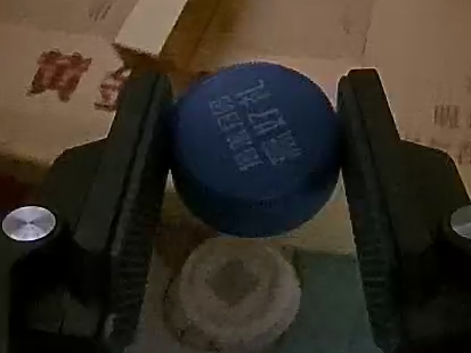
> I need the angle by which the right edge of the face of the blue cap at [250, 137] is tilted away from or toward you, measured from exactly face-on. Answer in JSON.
{"direction": "none", "degrees": 0}
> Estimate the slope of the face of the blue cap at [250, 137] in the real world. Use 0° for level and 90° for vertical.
11 deg
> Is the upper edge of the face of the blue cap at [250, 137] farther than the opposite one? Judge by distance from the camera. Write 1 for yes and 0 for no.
1
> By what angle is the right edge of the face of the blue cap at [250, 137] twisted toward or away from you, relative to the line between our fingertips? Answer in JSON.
{"direction": "away", "degrees": 1}
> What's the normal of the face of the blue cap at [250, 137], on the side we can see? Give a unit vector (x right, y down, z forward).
(-0.01, -0.41, -0.91)
